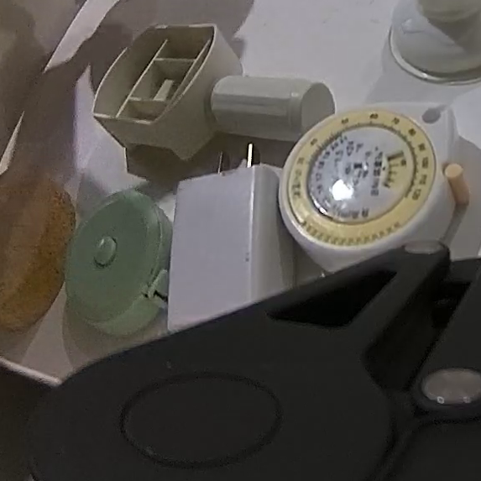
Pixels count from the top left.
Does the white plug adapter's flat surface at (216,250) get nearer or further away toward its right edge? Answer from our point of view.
Nearer
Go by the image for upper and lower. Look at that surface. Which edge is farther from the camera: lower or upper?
The upper edge
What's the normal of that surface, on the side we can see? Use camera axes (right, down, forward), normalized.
x=-0.56, y=-0.39, z=-0.73
